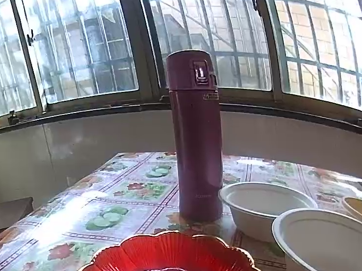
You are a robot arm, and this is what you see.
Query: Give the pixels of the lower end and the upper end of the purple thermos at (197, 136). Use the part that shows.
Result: (199, 224) and (187, 50)
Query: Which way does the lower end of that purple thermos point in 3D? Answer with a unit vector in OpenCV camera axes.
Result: x=0.05, y=0.98, z=0.20
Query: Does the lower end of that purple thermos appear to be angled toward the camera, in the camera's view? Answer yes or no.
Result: no
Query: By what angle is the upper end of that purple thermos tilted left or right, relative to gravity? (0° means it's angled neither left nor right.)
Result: 0°
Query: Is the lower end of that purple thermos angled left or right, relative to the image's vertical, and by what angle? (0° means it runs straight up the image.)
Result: 4° right
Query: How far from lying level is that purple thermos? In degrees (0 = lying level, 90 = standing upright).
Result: 87°
